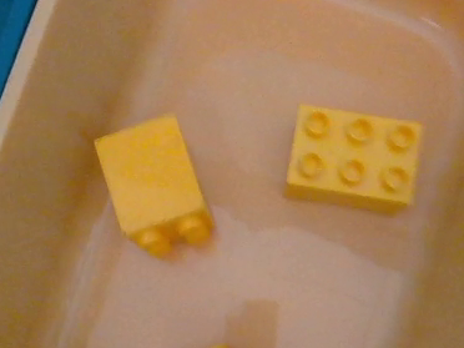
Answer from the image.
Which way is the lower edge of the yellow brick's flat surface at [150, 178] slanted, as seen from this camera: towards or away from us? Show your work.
Normal (right, down, forward): [-0.05, -0.30, -0.95]
Result: Towards.
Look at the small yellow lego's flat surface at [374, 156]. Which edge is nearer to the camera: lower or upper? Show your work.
Normal (right, down, forward): [-0.09, -0.26, -0.96]
Result: Lower.
